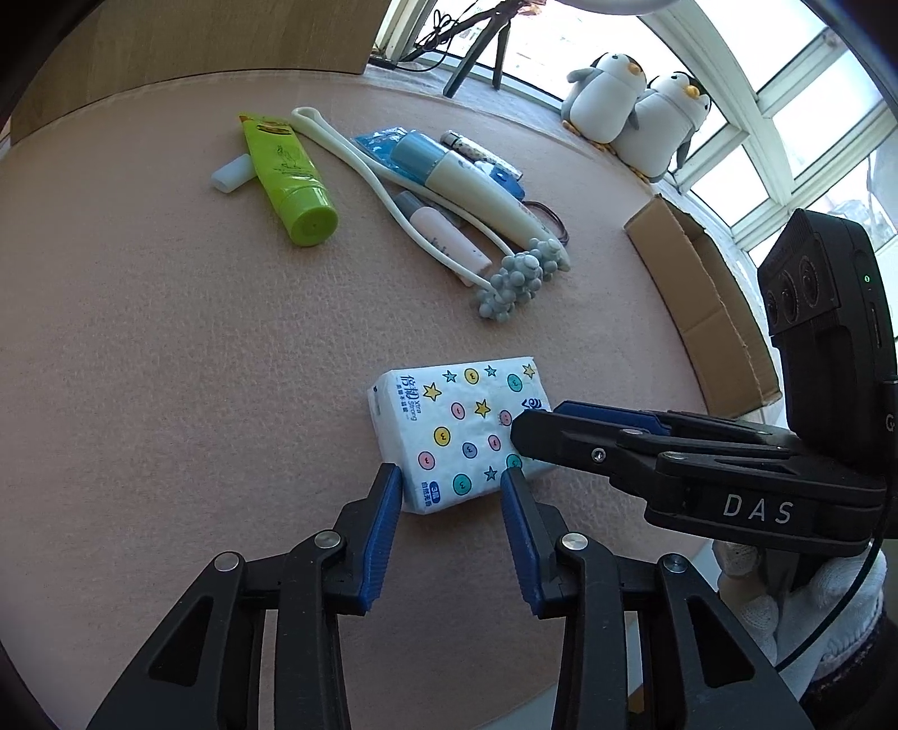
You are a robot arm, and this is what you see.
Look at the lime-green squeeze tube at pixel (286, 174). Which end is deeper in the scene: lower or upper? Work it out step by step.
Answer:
Ends: upper (252, 107); lower (321, 242)
Axis, lower to upper (right, down, forward): (-0.53, -0.82, 0.23)
Result: Upper.
